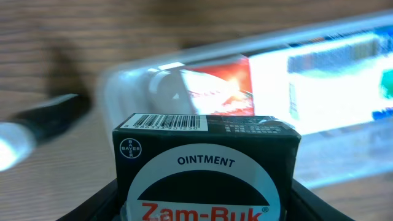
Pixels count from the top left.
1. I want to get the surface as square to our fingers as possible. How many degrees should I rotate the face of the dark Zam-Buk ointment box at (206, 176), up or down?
Turn it 15° down
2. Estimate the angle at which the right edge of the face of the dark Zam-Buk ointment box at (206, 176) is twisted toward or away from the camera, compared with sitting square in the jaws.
0°
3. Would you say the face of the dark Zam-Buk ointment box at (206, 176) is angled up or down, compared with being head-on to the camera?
Down
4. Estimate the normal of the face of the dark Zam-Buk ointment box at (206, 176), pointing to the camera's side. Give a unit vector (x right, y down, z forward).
[-0.01, 0.19, -0.98]
